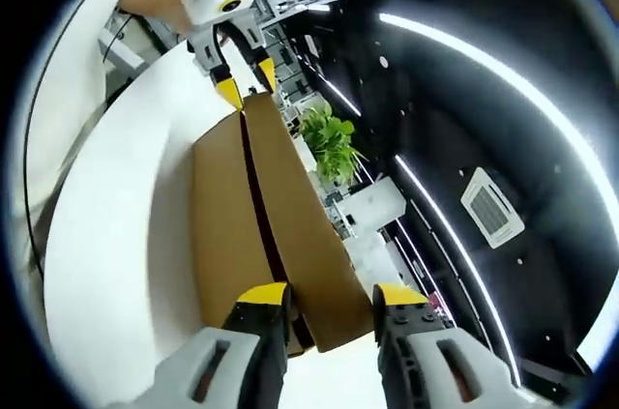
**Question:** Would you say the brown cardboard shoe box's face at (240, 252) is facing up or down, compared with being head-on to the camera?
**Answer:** up

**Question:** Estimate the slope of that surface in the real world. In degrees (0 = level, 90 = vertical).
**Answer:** 87°

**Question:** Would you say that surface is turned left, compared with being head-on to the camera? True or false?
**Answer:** true

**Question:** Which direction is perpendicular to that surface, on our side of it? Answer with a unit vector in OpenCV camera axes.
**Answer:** [-0.44, -0.36, -0.82]

